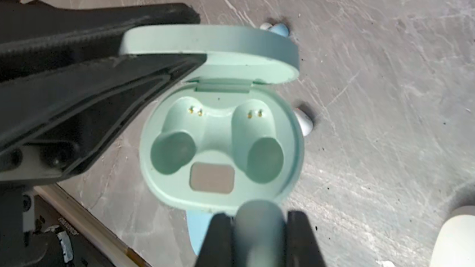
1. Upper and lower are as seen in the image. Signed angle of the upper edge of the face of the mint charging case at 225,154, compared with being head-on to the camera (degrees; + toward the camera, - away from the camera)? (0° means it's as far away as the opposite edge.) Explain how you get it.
Normal (right, down, forward): (-0.35, -0.08, -0.93)
Result: -2
